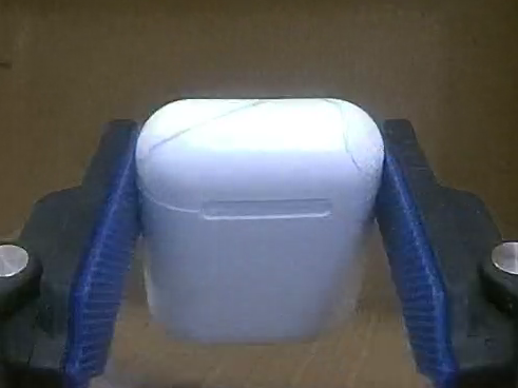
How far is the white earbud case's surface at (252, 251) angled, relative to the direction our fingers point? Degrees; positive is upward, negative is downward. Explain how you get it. Normal (right, down, forward): x=0.03, y=0.66, z=-0.75
Fingers: x=0.00, y=-0.56, z=0.83
Result: -7
